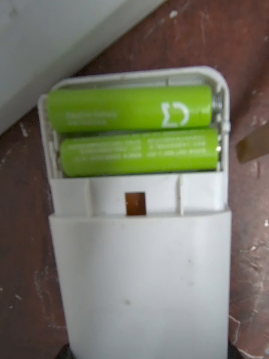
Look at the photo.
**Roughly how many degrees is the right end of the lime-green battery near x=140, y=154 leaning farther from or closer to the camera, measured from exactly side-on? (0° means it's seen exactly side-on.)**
6 degrees closer

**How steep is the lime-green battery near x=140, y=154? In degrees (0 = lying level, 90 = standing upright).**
3 degrees

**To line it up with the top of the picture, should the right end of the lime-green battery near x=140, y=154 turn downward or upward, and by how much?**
turn it 3 degrees down

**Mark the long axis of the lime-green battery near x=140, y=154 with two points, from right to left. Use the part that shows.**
x=219, y=149 and x=59, y=158

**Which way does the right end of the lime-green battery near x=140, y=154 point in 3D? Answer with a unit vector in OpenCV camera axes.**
x=0.99, y=-0.05, z=-0.13

